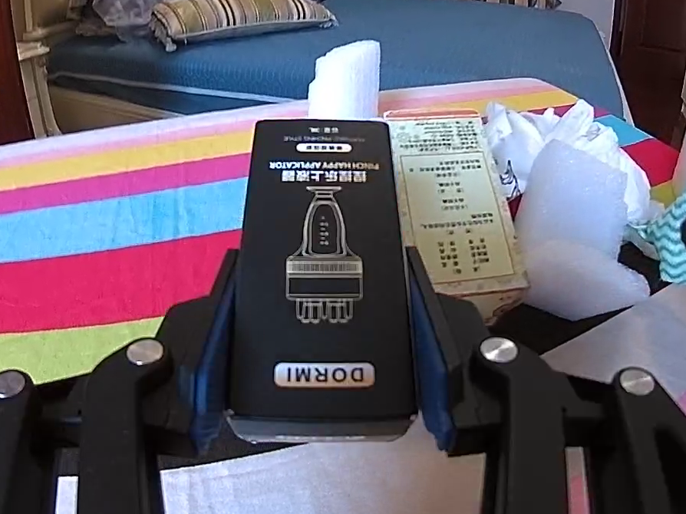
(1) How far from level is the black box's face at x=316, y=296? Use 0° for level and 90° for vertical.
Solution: 25°.
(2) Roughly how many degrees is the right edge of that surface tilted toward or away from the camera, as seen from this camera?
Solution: 3° away.
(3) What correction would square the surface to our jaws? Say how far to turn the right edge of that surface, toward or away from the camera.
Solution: Turn it 3° toward the camera.
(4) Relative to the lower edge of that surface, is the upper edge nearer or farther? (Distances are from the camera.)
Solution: Farther.
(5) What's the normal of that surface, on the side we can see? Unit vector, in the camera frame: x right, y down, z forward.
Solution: (0.09, -0.46, -0.88)
